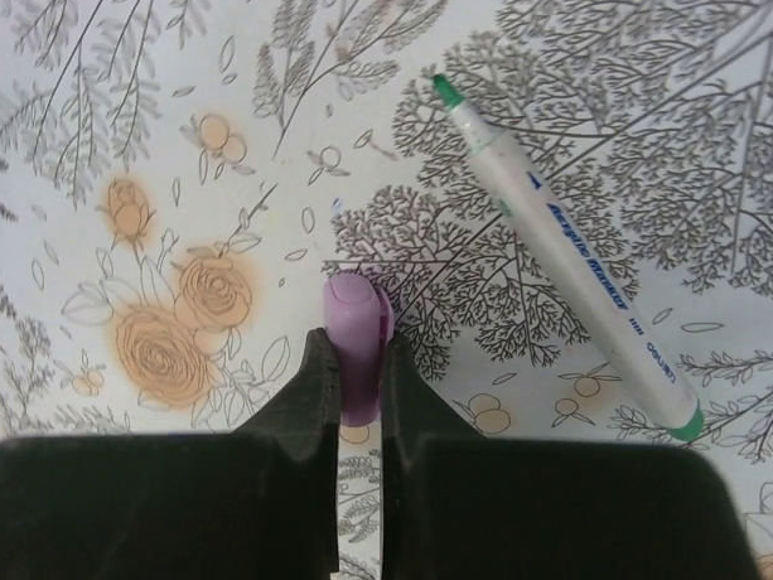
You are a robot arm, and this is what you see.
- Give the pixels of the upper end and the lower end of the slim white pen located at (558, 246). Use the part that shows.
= (435, 76) and (695, 438)
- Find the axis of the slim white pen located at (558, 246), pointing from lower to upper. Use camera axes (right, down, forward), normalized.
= [-0.61, -0.78, -0.16]
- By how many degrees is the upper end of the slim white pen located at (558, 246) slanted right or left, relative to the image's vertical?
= 36° left
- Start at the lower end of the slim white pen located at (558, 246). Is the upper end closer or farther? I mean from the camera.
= Closer
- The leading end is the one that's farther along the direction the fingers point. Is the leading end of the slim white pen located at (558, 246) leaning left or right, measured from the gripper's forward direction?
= Left
